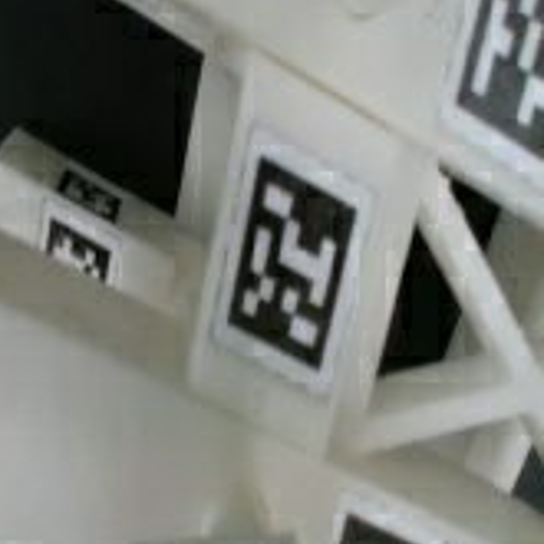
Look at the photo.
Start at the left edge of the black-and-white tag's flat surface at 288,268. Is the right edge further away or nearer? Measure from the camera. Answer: Further away
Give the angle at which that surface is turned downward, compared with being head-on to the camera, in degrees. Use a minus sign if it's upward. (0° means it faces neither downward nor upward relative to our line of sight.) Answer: 13
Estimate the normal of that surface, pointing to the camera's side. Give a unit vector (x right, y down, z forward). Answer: [0.19, 0.23, -0.96]
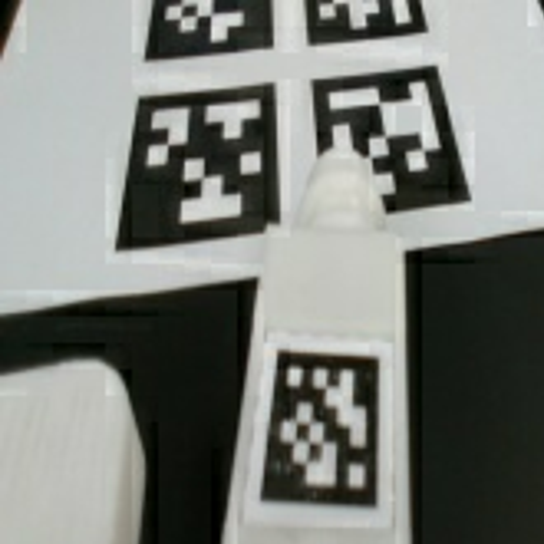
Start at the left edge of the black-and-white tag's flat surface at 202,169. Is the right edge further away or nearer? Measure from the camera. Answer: Nearer
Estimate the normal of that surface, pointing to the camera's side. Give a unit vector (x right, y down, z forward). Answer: [-0.12, -0.75, -0.65]
